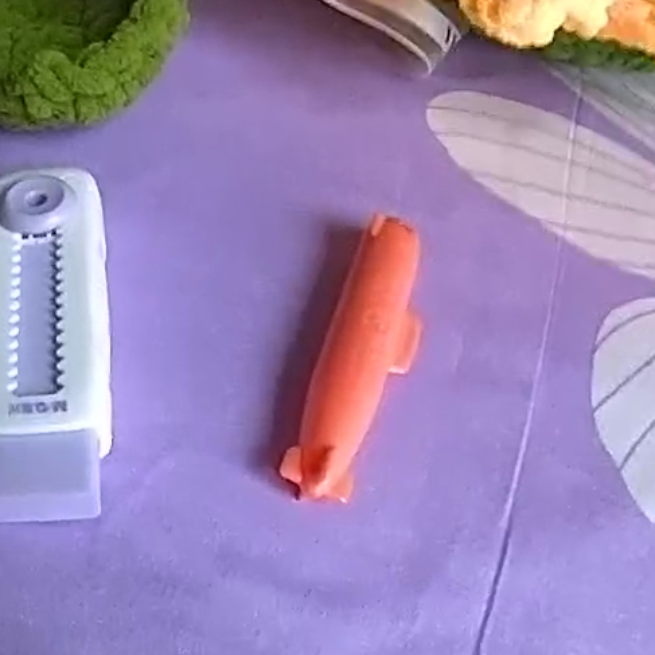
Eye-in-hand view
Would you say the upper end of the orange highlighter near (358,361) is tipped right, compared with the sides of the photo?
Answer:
yes
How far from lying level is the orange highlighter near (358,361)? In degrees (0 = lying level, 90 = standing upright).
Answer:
1°
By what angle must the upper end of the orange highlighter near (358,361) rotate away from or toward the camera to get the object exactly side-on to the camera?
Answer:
turn it toward the camera by 37°
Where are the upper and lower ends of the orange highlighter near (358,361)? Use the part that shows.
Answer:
(403,222) and (308,501)
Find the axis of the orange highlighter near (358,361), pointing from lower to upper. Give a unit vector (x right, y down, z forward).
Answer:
[0.29, -0.74, 0.60]
